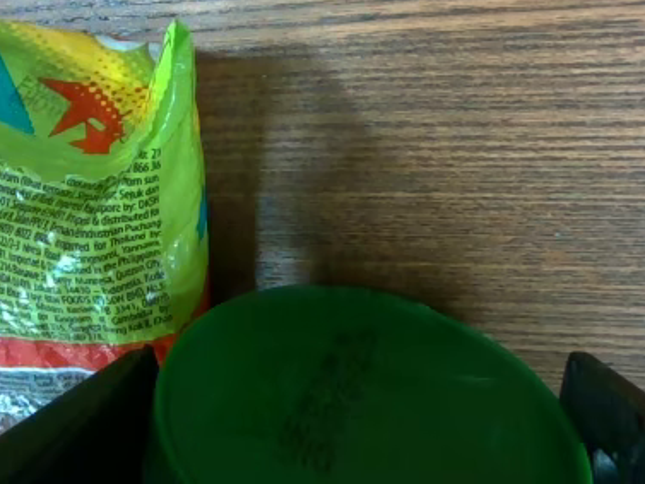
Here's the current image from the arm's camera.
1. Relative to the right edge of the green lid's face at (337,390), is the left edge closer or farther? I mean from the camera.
Closer.
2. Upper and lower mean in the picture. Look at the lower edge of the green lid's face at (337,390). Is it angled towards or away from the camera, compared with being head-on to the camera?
Towards.
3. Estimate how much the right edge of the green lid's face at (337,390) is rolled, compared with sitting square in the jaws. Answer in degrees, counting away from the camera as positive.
11
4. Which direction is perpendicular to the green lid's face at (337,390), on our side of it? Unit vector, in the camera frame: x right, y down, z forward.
(0.16, -0.87, -0.47)
